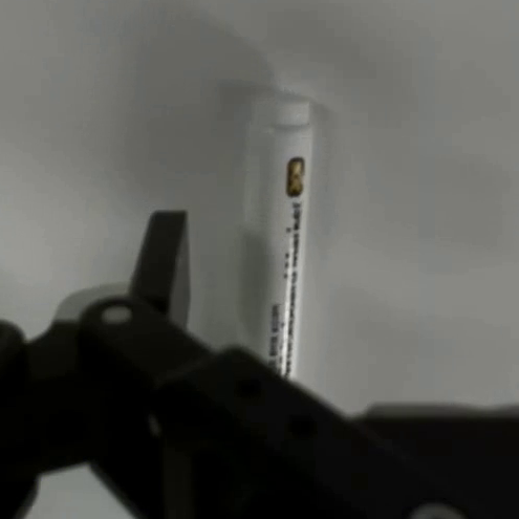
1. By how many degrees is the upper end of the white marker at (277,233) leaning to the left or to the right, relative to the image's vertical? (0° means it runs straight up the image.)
3° right
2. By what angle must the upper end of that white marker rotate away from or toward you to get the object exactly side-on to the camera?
turn it 26° away from me
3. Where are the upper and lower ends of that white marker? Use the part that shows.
(285,97) and (269,375)
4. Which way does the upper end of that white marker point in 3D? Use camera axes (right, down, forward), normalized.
x=0.04, y=-0.89, z=-0.46
